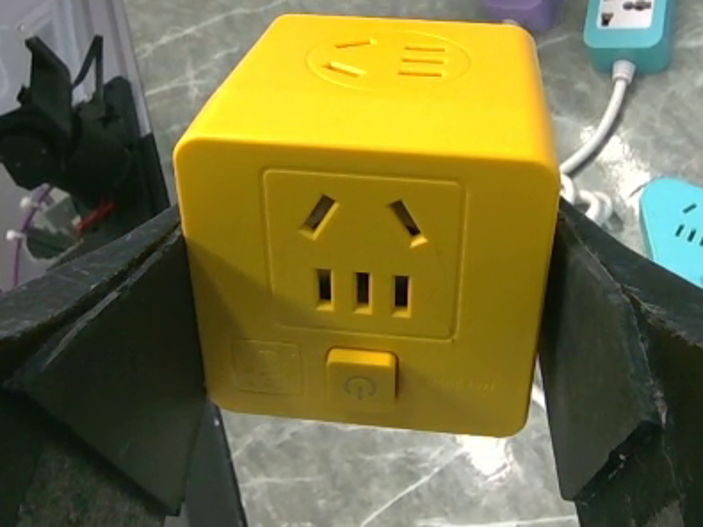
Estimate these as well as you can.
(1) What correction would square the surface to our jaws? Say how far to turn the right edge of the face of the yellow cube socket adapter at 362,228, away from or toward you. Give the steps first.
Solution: Normal (right, down, forward): x=-0.15, y=0.58, z=-0.80
Line between the fingertips: x=1.00, y=0.01, z=-0.08
Result: Turn it away from me by 4 deg.
